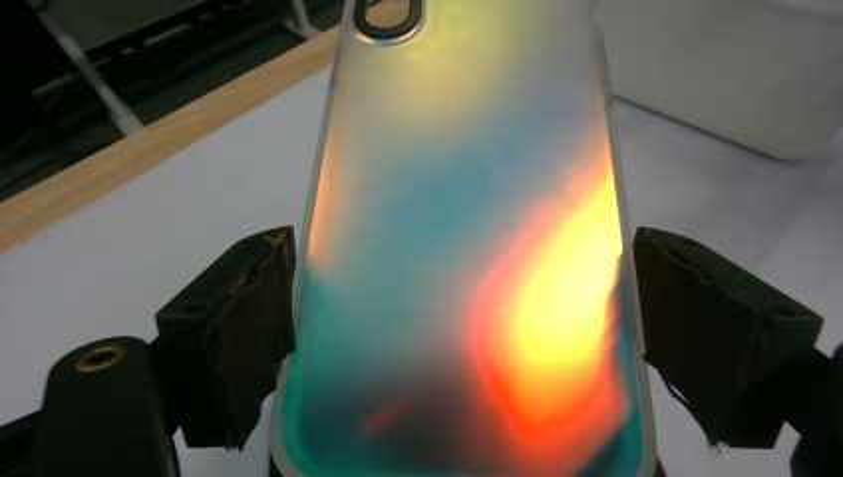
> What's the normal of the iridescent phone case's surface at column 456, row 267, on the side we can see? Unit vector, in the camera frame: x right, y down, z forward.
[-0.09, -0.37, -0.93]
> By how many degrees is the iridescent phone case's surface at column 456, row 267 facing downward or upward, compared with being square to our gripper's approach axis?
39 deg up
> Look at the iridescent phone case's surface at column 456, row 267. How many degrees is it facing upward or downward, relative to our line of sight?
18 deg up
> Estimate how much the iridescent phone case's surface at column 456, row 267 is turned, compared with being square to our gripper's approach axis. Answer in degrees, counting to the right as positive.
-7
